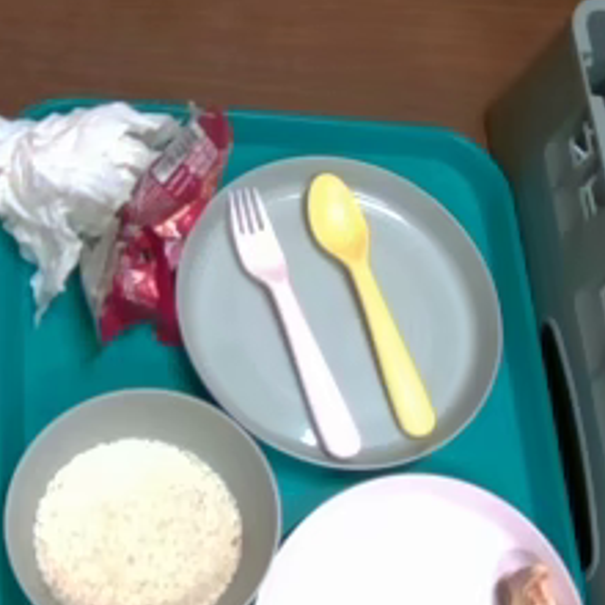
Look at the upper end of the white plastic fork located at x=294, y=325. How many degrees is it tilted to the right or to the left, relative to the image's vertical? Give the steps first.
Ends: upper x=235, y=190; lower x=350, y=456
Result: 23 deg left

